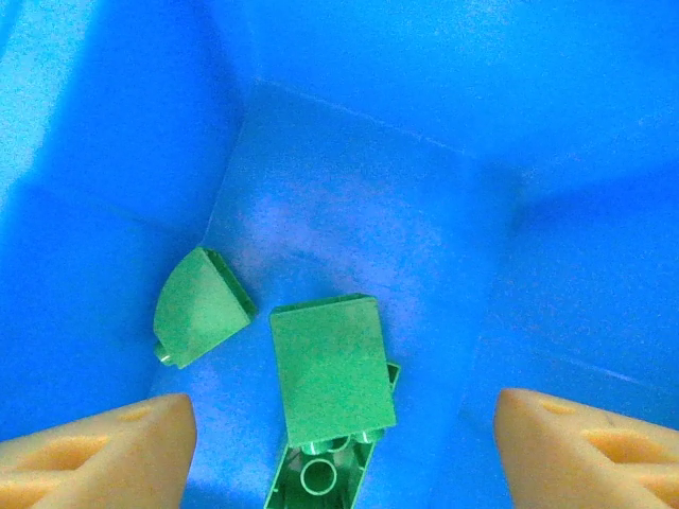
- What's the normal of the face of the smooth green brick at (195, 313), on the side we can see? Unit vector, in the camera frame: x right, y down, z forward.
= x=0.14, y=-0.05, z=-0.99
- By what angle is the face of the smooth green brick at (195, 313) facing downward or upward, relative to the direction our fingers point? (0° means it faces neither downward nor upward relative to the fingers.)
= up by 28 degrees
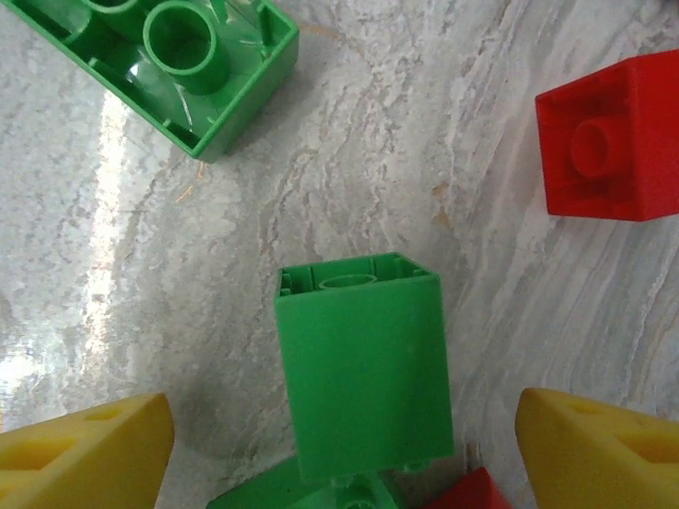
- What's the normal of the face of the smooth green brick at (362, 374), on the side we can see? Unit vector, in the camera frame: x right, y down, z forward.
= x=0.11, y=0.13, z=-0.99
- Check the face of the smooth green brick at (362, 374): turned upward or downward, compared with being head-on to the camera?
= down
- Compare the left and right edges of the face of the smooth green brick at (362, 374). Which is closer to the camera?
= left
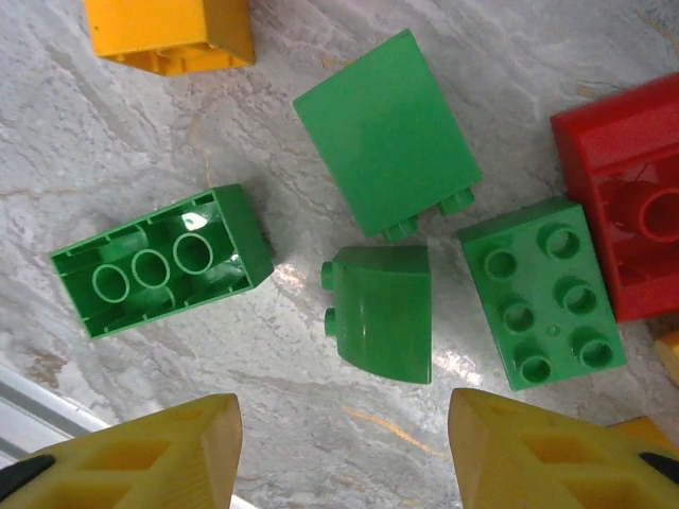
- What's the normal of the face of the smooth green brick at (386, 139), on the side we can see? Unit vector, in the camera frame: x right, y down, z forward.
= x=-0.18, y=0.25, z=-0.95
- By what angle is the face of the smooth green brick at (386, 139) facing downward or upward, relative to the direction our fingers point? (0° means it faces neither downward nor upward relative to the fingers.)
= up by 11 degrees
